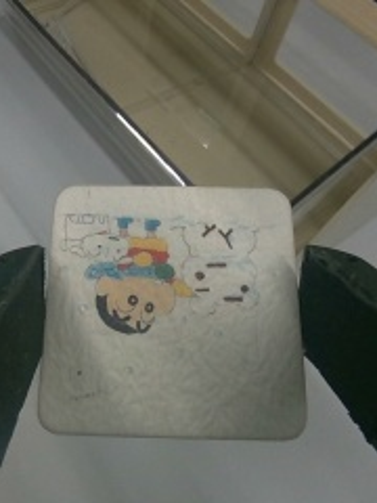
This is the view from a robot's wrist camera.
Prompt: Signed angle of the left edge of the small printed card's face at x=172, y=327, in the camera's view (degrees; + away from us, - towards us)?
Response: -4

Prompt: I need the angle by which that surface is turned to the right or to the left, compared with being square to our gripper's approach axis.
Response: 2° to the left

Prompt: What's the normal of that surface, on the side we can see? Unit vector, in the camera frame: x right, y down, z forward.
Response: x=0.09, y=-0.30, z=-0.95

